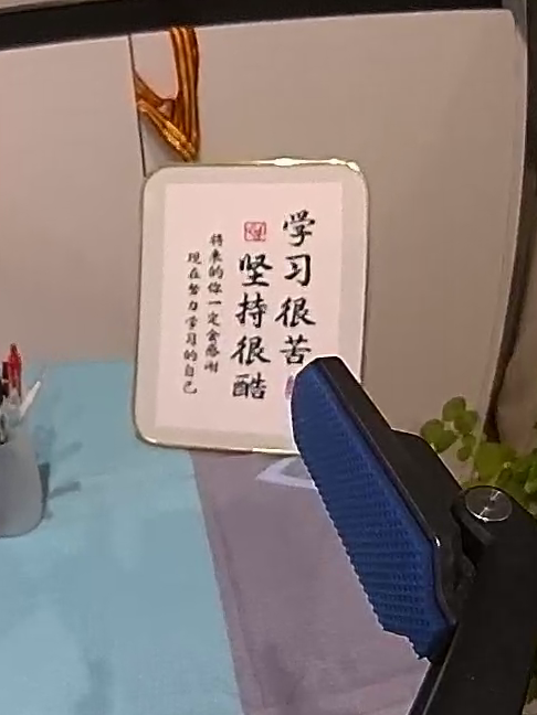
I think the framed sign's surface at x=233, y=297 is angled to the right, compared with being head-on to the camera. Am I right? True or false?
false
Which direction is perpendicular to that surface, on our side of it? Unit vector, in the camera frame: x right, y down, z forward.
[-0.09, 0.14, -0.99]
